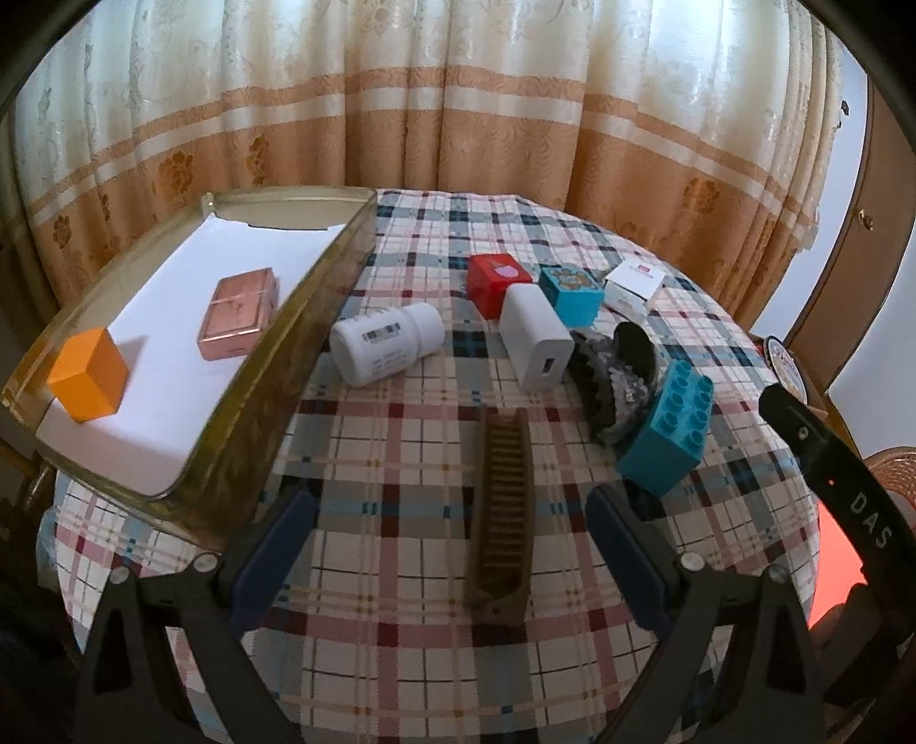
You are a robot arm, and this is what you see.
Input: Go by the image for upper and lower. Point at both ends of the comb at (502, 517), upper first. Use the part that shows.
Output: (504, 407) and (497, 626)
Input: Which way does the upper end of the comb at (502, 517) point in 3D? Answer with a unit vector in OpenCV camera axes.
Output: (0.08, -0.70, 0.71)
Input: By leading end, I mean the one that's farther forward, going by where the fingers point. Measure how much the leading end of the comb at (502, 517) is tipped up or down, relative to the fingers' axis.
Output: 33° up.
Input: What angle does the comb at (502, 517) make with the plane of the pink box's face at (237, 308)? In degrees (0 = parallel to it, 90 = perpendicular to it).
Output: 1°.
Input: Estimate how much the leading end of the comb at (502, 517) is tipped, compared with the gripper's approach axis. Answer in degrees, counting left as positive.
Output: -7
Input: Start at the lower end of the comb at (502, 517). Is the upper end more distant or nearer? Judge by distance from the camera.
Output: More distant.
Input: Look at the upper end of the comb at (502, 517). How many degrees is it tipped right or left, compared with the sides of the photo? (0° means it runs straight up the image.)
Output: 2° right.
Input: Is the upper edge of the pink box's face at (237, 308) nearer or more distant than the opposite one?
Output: More distant.
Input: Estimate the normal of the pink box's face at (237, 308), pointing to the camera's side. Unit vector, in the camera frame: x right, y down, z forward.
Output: (0.12, -0.68, -0.72)
